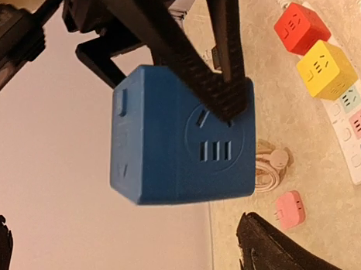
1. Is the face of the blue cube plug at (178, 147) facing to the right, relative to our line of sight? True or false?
true
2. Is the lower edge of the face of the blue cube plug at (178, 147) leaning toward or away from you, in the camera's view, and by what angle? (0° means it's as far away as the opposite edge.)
away from me by 3°
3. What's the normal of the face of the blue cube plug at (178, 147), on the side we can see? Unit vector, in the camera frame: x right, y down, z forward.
(0.41, 0.00, -0.91)
